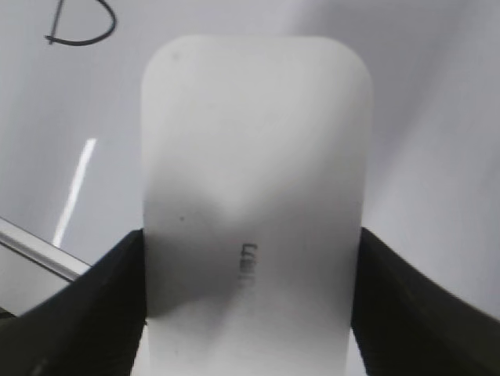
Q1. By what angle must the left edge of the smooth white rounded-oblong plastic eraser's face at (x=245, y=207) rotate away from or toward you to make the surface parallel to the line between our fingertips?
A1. Turn it 3° toward me.

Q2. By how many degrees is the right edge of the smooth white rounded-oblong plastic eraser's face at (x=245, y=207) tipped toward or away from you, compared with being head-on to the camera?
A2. 2° toward me.

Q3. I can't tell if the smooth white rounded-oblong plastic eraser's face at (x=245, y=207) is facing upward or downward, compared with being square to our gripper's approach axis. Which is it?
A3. Upward.

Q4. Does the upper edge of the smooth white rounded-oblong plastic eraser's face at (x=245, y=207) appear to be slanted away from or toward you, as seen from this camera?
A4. Toward me.

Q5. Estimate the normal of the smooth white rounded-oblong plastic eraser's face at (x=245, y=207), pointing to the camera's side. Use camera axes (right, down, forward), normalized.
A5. x=-0.02, y=0.18, z=-0.98

